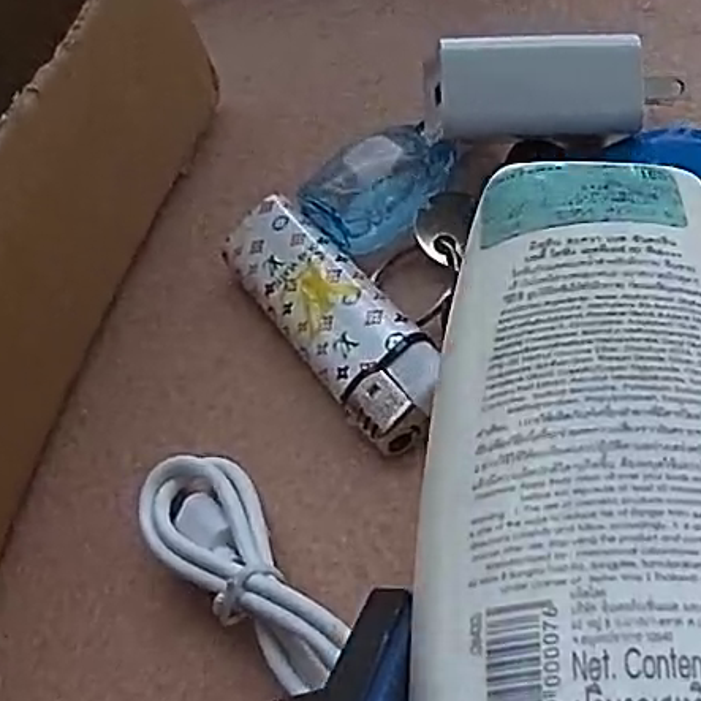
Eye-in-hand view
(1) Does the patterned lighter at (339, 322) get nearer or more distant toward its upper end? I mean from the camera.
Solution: More distant.
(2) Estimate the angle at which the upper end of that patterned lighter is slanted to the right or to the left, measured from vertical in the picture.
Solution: 38 degrees to the left.
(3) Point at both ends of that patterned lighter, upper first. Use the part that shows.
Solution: (251, 208) and (429, 434)
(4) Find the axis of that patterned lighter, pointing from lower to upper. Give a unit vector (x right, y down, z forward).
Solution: (-0.46, -0.59, 0.66)
